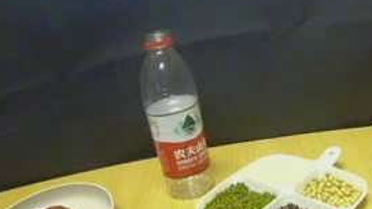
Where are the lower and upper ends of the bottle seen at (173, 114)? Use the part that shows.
(192, 197) and (156, 31)
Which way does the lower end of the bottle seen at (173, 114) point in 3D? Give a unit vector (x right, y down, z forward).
[0.18, 0.97, 0.19]
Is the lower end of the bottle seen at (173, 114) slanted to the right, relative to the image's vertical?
Yes
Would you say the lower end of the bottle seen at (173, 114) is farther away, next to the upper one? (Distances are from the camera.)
Yes
